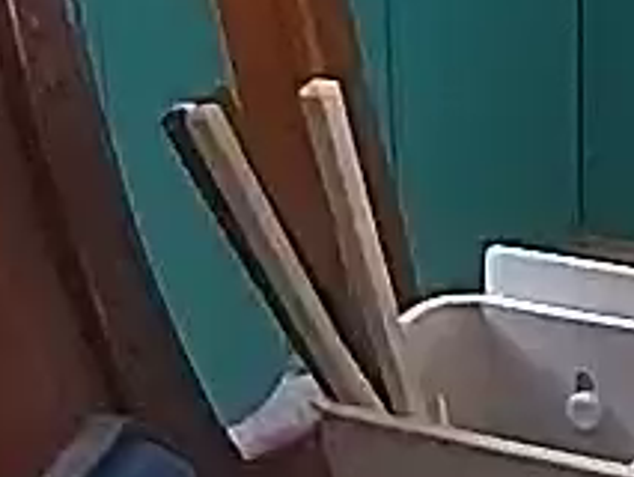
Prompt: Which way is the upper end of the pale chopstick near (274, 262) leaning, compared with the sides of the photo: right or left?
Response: left

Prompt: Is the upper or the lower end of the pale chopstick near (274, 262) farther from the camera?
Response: the lower end

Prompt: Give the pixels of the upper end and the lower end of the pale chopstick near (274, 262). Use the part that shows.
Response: (187, 101) and (365, 419)

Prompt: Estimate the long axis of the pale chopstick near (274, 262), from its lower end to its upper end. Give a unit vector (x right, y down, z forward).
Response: x=-0.44, y=-0.81, z=-0.40

